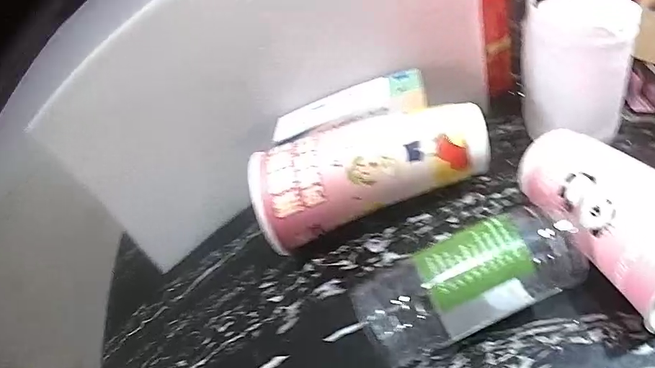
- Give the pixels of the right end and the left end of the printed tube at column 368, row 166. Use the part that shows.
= column 487, row 133 and column 255, row 215
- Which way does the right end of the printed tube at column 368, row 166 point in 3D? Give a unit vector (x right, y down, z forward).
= (0.94, -0.33, -0.08)
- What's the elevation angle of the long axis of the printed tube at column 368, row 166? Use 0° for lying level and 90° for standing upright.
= 6 deg
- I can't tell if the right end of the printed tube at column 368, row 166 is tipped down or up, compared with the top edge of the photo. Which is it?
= up
